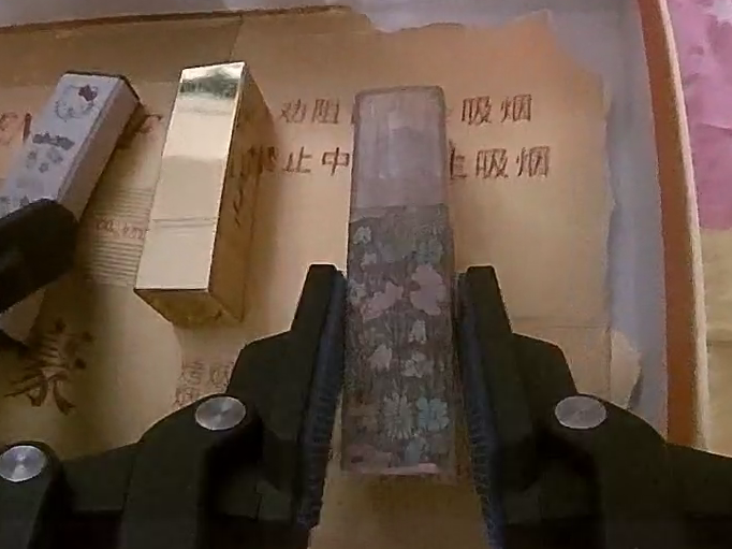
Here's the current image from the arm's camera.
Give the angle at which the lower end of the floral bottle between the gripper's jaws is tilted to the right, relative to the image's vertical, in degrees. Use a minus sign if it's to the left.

0

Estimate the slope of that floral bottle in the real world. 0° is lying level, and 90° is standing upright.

3 degrees.

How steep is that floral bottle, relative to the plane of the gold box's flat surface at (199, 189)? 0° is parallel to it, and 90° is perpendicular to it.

1 degree.

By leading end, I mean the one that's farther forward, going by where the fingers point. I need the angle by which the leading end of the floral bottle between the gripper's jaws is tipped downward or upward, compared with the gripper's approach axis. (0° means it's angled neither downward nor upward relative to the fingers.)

Up by 37 degrees.

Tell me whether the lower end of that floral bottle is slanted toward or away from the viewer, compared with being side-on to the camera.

Toward.

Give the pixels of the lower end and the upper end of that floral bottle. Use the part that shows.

(400, 480) and (402, 86)

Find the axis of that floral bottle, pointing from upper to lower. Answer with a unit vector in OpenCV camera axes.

(-0.03, 0.91, -0.41)

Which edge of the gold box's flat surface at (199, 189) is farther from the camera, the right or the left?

Left.

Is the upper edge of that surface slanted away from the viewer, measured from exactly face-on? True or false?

True.

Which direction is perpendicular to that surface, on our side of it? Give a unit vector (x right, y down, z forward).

(-0.19, -0.39, -0.90)

